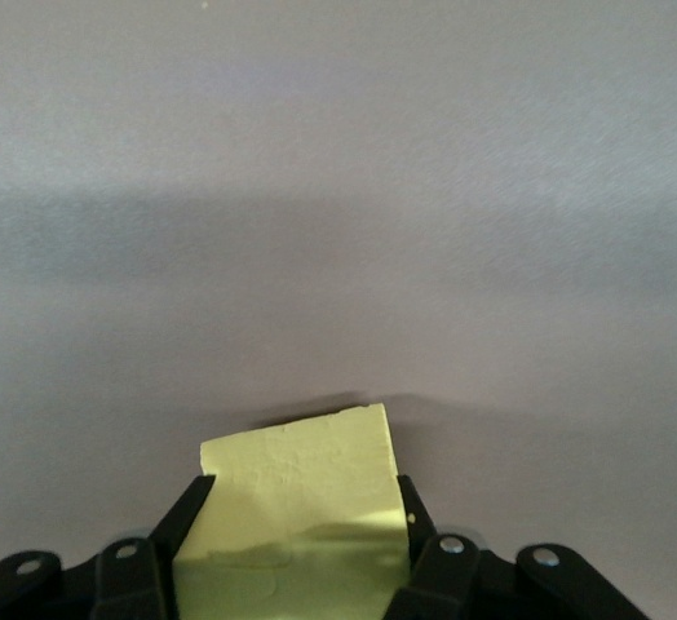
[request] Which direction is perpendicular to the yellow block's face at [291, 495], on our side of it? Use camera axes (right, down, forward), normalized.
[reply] x=-0.15, y=-0.92, z=-0.36
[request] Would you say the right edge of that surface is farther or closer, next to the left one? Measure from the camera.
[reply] closer
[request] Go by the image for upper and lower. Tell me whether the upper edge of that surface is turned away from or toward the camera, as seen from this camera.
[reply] away from the camera
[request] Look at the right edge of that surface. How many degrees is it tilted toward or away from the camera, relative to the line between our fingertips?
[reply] toward the camera by 8°
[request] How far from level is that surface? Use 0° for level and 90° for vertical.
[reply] 79°
